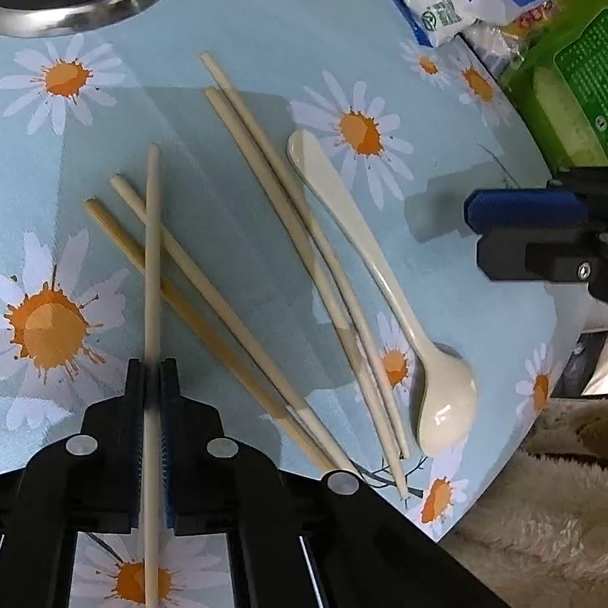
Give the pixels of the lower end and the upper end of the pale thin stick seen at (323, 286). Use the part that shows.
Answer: (404, 498) and (209, 87)
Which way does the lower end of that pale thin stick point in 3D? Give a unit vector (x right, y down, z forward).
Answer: [0.44, 0.89, 0.10]
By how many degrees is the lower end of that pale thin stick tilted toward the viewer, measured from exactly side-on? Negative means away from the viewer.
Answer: -7
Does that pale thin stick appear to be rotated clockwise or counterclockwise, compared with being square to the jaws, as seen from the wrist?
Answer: CCW
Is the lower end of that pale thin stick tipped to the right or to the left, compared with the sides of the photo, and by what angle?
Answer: right by 25 deg
